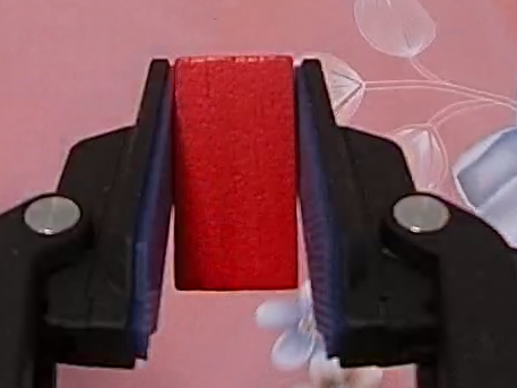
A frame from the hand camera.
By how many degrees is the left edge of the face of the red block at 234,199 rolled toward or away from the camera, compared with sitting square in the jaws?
0 degrees
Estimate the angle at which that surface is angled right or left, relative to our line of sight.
1 degree right
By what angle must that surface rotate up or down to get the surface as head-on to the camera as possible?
turn it 13 degrees up
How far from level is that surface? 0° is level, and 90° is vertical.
30 degrees
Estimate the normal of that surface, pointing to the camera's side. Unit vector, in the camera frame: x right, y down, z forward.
[0.05, 0.22, -0.97]
